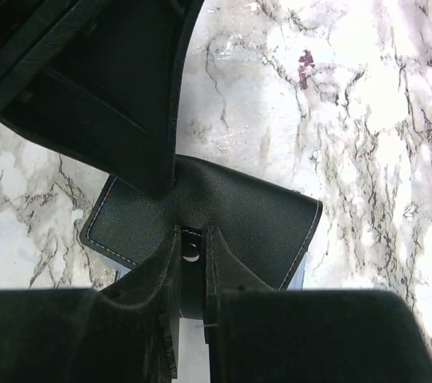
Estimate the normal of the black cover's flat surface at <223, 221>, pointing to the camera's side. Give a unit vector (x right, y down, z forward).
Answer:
(0.06, -0.06, -1.00)
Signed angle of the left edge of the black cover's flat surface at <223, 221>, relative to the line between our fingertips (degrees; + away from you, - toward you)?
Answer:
-3
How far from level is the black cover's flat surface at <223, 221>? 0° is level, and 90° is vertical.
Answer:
1°
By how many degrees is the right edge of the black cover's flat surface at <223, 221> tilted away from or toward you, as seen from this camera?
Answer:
5° away from me
